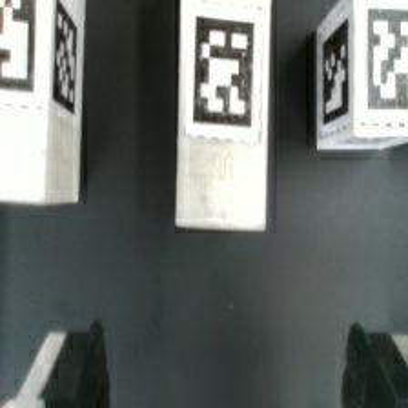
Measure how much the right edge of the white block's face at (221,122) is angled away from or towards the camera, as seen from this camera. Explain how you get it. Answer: Normal (right, down, forward): [0.06, 0.02, -1.00]
Result: 7 degrees away from the camera
